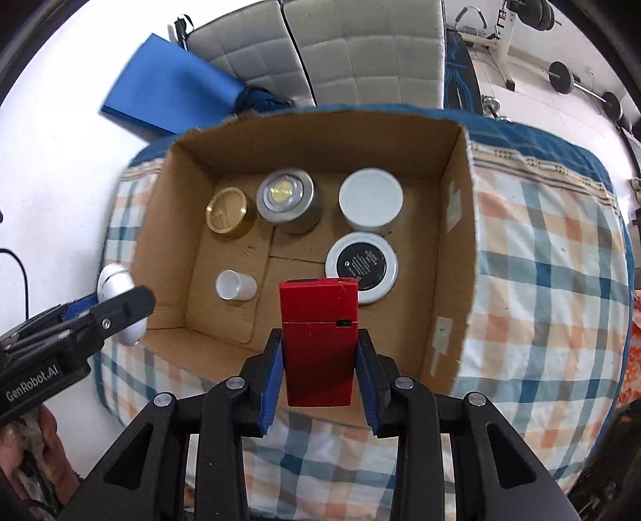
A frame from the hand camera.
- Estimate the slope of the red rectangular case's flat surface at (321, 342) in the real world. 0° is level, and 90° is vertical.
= 21 degrees
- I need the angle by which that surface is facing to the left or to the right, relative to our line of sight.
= 0 degrees
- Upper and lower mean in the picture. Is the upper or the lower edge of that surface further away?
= The lower edge
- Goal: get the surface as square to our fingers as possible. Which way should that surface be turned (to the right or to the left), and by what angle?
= Turn it 1 degree to the right
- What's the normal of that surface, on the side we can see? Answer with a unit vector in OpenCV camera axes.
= (0.00, 0.10, -1.00)
